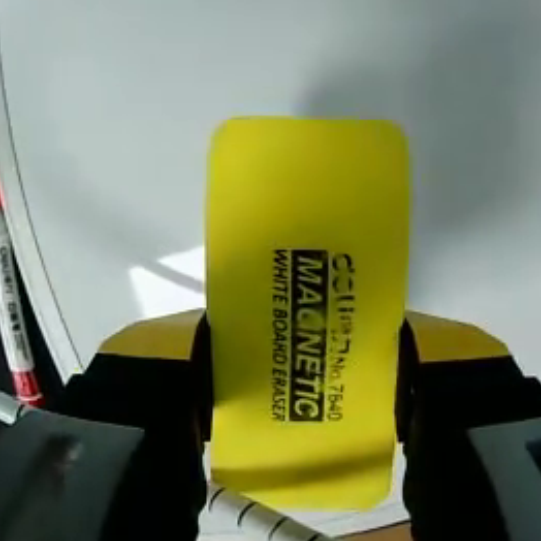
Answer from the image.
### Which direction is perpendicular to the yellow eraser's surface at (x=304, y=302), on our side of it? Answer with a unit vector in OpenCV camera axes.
[-0.08, 0.13, -0.99]

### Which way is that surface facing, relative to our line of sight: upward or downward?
Downward.

